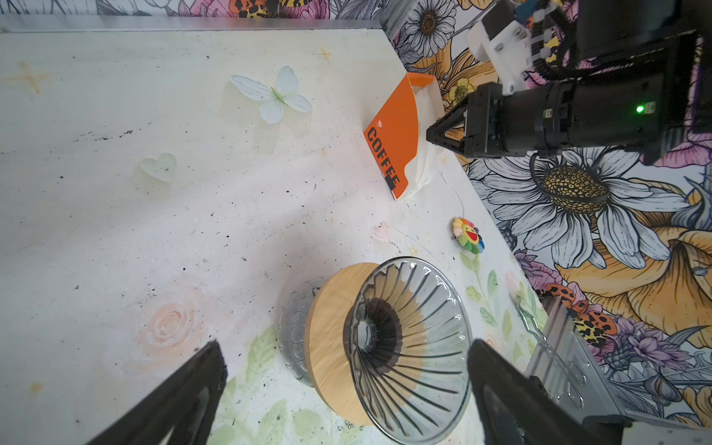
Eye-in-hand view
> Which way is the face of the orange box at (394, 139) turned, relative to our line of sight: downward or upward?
downward
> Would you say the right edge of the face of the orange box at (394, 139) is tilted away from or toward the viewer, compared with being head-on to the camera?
toward the viewer
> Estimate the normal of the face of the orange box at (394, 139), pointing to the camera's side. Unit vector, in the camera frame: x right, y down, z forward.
x=-0.82, y=0.32, z=-0.48
